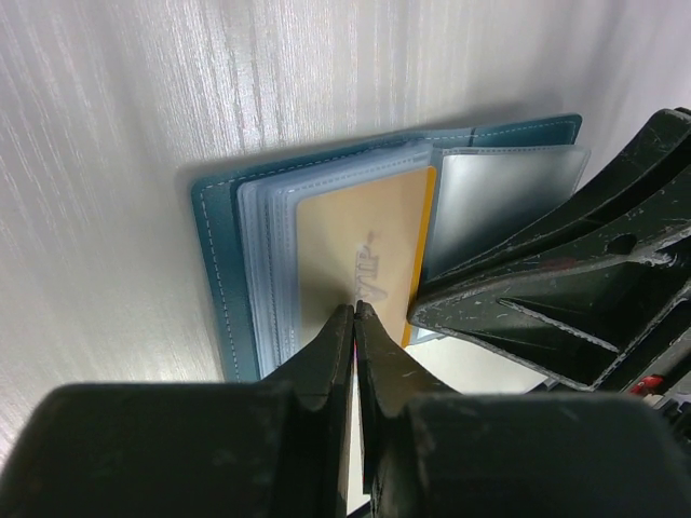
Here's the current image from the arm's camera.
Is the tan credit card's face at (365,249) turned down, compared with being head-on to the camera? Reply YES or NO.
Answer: YES
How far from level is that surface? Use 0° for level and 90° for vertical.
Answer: 2 degrees.
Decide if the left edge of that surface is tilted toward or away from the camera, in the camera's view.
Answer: Toward the camera.
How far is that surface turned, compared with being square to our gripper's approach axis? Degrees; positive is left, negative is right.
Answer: -33
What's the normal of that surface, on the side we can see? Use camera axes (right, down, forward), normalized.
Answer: x=0.50, y=0.45, z=-0.74
